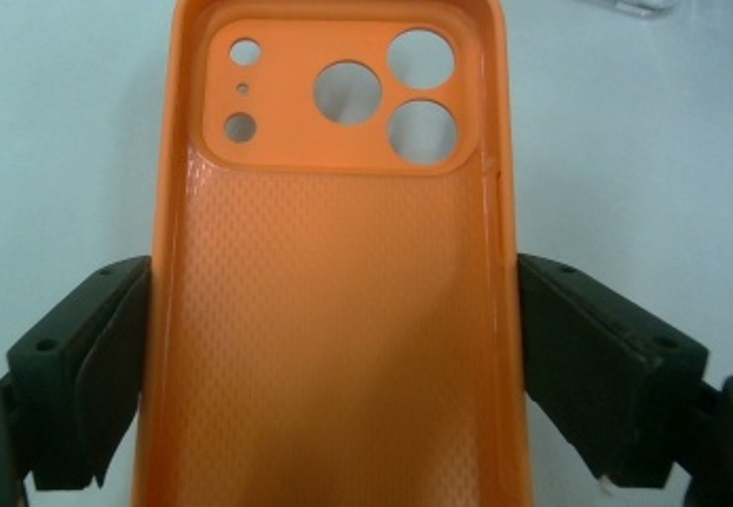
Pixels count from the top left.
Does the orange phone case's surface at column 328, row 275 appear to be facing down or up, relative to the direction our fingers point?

Up

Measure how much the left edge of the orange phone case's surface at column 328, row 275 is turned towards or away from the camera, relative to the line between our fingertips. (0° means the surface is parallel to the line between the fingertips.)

1° away

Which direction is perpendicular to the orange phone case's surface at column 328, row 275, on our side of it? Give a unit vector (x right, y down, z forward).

x=0.15, y=-0.18, z=-0.97

